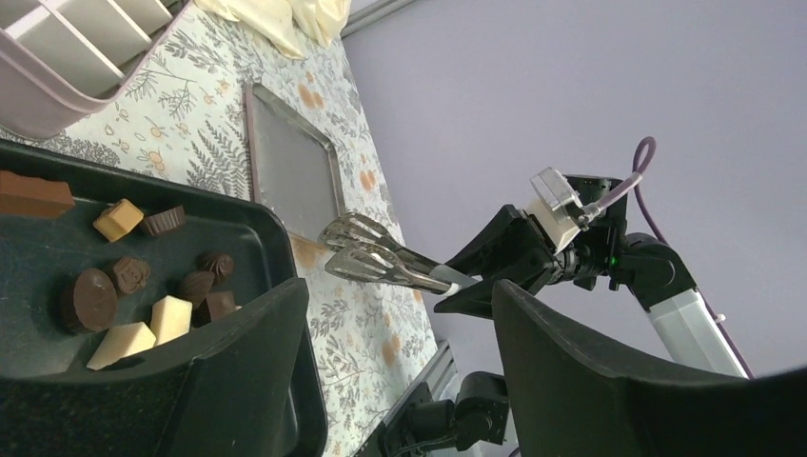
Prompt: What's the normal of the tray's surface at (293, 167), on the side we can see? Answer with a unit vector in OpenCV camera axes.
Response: (0.91, -0.30, -0.29)

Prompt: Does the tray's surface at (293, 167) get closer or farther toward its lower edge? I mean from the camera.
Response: Closer

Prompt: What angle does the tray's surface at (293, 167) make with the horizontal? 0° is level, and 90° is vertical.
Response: 1°

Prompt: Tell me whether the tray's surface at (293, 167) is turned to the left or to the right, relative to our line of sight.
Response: Right

